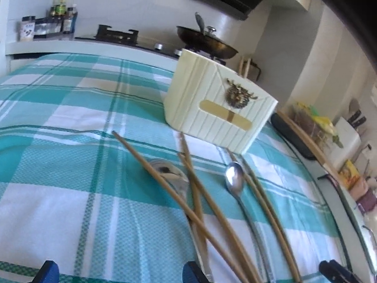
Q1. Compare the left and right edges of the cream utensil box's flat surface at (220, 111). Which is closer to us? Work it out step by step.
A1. Normal (right, down, forward): [0.11, 0.53, -0.84]
Result: Left

